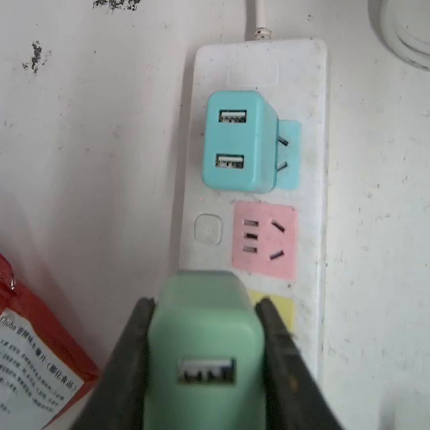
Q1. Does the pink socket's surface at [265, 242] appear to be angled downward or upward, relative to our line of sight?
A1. down

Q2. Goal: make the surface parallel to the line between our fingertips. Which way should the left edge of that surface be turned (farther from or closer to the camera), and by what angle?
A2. turn it 24 degrees closer to the camera

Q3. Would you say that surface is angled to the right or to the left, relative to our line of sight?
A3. left

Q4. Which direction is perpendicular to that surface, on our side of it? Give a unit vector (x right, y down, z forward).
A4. (-0.36, 0.09, -0.93)

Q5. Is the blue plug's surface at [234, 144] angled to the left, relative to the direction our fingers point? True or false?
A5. true

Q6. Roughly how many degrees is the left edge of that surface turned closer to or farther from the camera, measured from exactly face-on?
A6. 17 degrees farther

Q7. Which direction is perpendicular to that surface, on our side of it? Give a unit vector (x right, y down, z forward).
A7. (-0.34, 0.05, -0.94)

